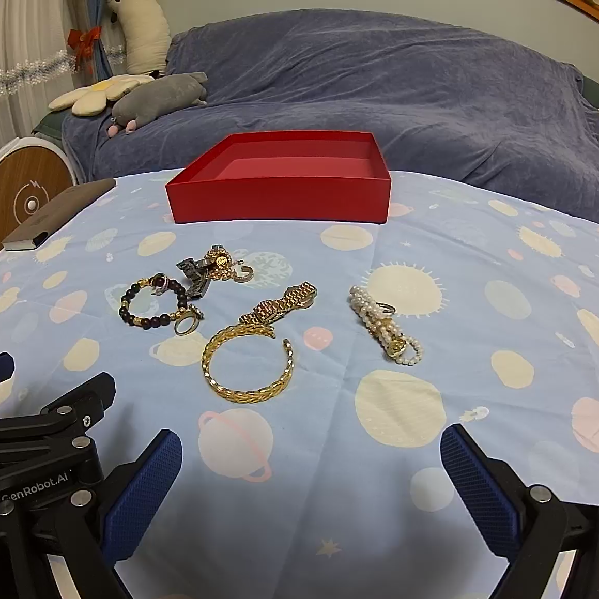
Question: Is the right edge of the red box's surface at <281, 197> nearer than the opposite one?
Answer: Yes.

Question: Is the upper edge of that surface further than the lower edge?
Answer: No.

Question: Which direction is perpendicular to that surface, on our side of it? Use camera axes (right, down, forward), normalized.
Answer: x=-0.11, y=0.64, z=-0.76

